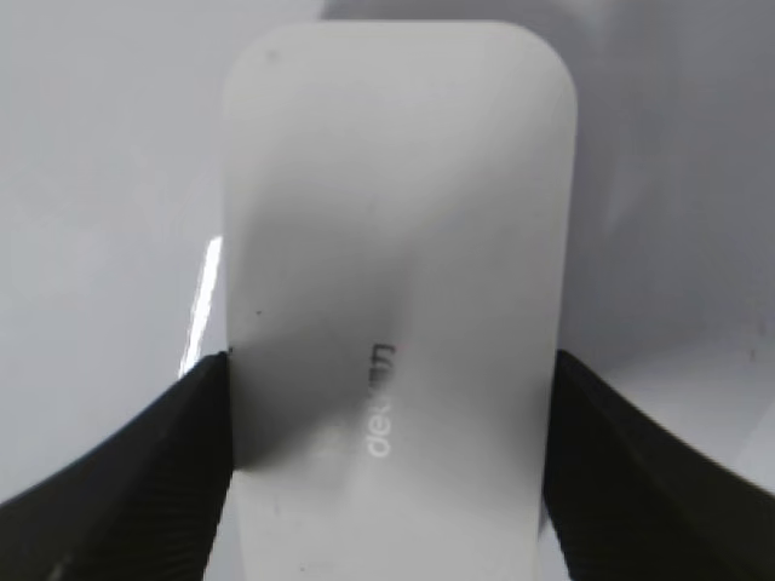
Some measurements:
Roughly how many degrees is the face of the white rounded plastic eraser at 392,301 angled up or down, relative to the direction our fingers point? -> 12 deg up
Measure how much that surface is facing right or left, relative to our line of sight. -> 5 deg left
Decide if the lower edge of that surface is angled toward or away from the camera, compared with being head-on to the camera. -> away
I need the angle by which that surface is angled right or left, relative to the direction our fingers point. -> 7 deg left
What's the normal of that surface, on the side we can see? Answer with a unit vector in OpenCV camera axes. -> (-0.09, 0.25, -0.96)
